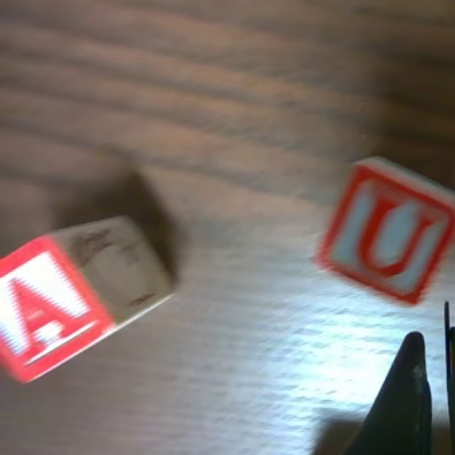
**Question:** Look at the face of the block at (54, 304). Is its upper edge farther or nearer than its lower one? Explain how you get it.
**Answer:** Normal (right, down, forward): x=-0.38, y=0.19, z=-0.90
Result: Nearer.

